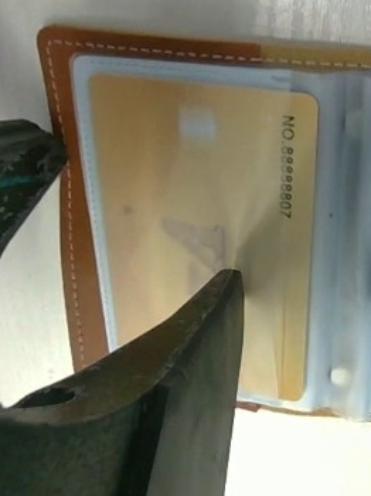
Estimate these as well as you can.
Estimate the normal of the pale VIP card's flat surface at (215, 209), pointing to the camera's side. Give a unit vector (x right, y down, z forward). x=-0.39, y=0.43, z=-0.81
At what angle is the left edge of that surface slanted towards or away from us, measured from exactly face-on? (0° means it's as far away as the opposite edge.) away by 22 deg
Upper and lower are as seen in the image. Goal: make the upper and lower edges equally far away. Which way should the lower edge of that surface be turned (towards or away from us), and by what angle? turn it towards us by 24 deg
